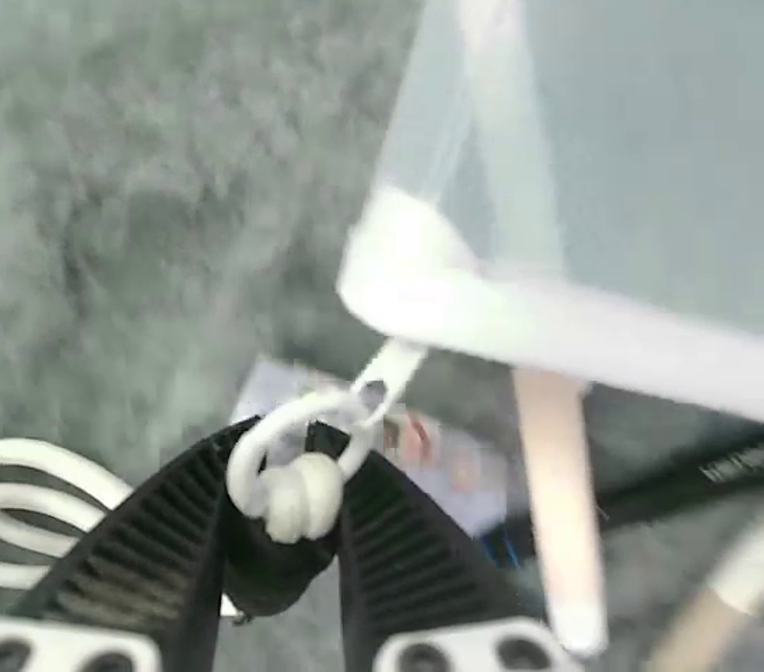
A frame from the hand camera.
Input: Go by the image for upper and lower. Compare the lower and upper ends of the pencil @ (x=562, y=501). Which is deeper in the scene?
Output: lower
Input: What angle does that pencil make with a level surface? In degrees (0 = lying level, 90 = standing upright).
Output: 4 deg
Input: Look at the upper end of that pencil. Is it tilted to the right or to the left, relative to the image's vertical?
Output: left
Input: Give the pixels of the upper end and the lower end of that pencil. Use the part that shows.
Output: (x=542, y=366) and (x=584, y=654)
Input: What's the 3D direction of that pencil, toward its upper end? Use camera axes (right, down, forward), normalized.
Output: (-0.19, -0.95, -0.24)
